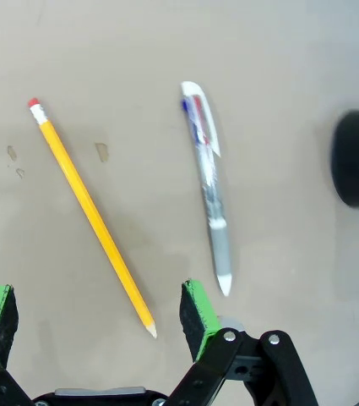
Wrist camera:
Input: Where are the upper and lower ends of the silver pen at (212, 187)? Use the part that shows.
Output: (188, 80) and (225, 295)
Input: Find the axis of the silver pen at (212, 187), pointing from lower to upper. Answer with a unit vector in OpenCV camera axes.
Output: [-0.17, -0.97, -0.15]
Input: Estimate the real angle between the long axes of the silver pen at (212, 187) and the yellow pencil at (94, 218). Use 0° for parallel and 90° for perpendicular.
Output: 15 degrees
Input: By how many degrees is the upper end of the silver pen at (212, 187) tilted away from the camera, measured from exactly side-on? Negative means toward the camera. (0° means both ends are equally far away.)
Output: -8
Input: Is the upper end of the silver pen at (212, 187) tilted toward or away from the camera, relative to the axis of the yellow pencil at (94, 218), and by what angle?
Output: away from the camera by 5 degrees
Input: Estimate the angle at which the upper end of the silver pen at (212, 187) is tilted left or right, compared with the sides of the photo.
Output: left by 10 degrees
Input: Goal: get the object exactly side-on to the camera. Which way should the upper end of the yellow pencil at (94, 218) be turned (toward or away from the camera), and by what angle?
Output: turn it away from the camera by 10 degrees
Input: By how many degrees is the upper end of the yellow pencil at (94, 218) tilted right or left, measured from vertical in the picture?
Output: left by 28 degrees
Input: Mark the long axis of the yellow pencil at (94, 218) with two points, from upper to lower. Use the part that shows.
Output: (32, 99) and (156, 337)
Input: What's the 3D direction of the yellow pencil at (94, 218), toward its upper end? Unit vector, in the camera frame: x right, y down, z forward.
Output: [-0.42, -0.88, -0.22]
